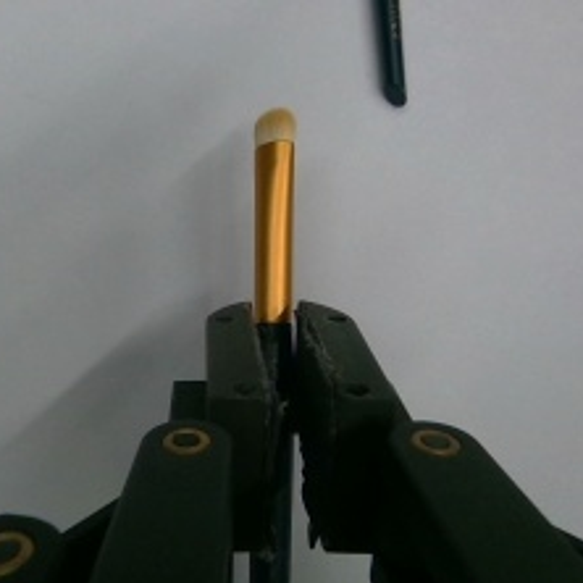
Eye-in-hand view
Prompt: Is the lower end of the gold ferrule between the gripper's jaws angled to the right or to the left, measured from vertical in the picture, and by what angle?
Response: 0°

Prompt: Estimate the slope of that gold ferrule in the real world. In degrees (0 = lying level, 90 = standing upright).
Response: 17°

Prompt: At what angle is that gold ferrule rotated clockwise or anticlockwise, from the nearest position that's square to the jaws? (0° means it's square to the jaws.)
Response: 0°

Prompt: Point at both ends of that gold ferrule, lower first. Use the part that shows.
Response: [273, 321] and [274, 143]

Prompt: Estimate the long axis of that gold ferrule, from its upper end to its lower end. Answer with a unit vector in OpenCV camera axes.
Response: [-0.01, 1.00, 0.08]

